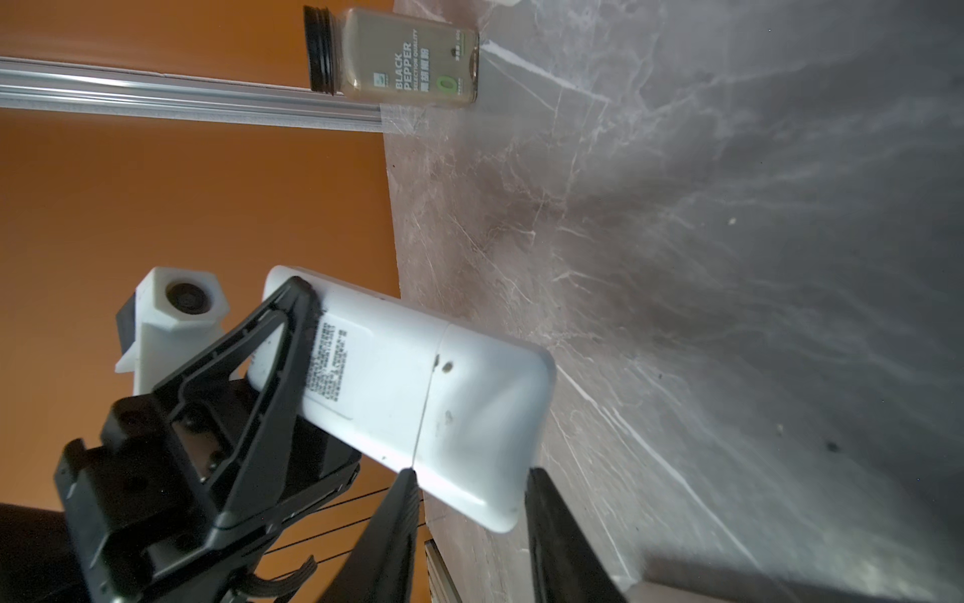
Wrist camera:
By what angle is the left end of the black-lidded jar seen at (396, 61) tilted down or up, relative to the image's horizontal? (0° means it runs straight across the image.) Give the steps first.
Ends: left (306, 54); right (478, 67)
Result: 4 degrees up
